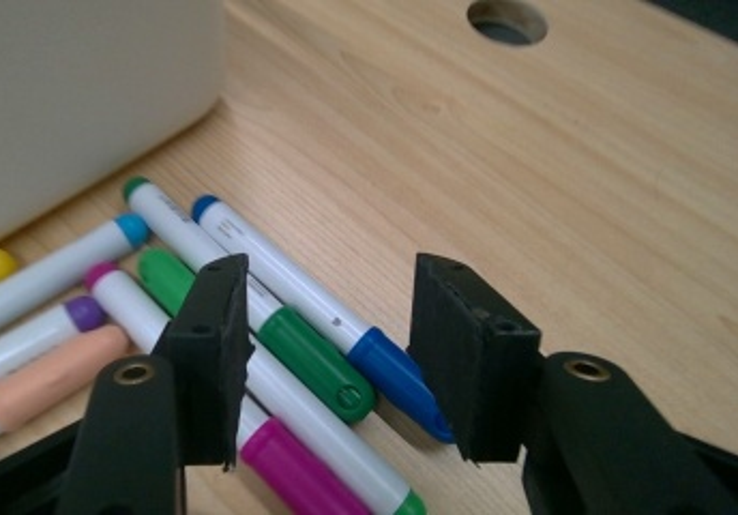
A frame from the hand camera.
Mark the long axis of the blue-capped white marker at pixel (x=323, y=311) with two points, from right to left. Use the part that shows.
(x=458, y=433) and (x=199, y=199)
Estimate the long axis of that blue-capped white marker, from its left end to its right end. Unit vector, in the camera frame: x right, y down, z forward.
(0.75, 0.61, -0.25)
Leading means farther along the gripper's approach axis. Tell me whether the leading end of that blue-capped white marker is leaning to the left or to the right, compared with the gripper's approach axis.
to the left
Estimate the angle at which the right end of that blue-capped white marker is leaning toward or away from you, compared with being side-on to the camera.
toward me by 16 degrees
